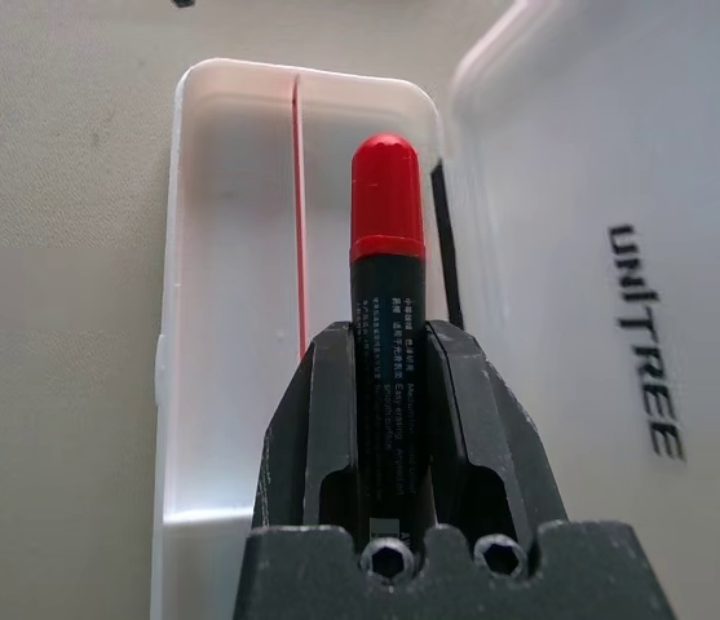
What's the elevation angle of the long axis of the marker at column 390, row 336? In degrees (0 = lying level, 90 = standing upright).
2°
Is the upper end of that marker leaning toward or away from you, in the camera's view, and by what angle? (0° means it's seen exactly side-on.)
away from me by 14°
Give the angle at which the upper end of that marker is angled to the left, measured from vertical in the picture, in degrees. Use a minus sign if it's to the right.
1
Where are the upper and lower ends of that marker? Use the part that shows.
column 387, row 134 and column 391, row 545
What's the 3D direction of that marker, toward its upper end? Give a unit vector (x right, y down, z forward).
(0.01, -0.97, 0.26)
